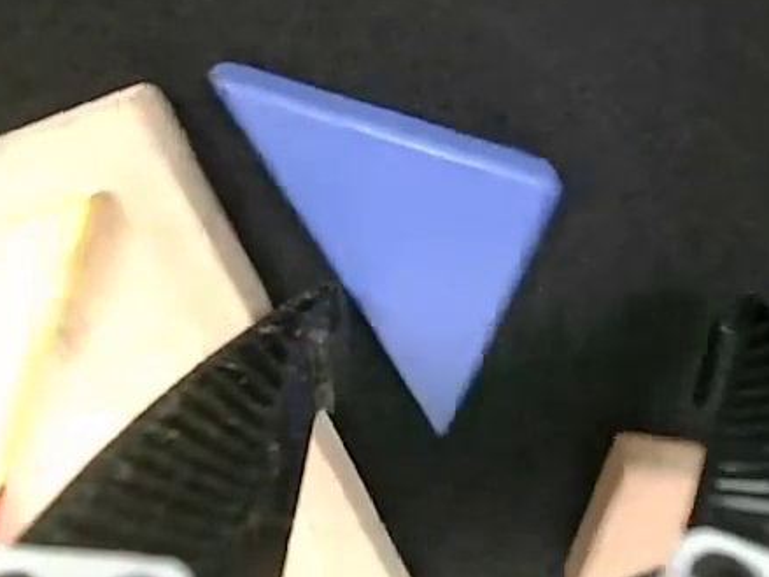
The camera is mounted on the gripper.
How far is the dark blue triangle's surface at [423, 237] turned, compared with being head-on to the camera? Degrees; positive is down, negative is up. 28
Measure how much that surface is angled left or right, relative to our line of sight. Left by 3°
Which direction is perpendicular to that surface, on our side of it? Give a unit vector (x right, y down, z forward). x=-0.08, y=0.53, z=-0.85
